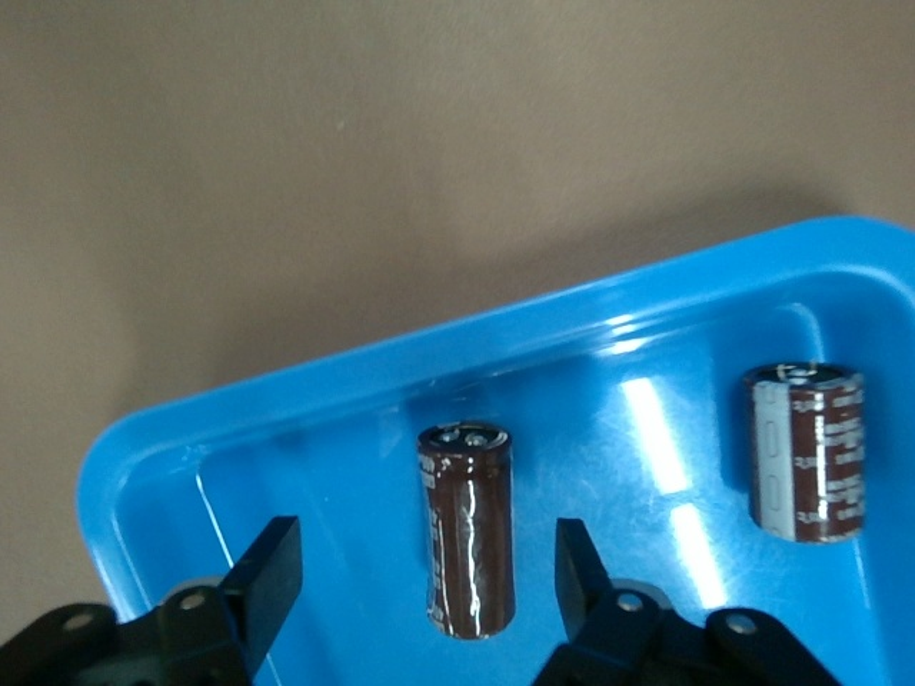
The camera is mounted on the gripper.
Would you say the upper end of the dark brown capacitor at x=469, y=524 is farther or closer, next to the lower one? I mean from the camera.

Closer

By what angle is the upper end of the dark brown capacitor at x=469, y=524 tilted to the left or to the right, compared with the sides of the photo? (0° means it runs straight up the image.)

Left by 5°

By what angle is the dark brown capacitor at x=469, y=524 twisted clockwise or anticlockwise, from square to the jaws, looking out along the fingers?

Anticlockwise by 3°

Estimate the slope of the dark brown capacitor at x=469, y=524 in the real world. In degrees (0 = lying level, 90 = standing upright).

2°

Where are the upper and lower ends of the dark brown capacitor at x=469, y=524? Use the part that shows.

x=461, y=422 and x=478, y=638

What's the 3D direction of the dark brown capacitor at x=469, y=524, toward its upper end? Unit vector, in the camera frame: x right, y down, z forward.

x=-0.08, y=-0.98, z=-0.20

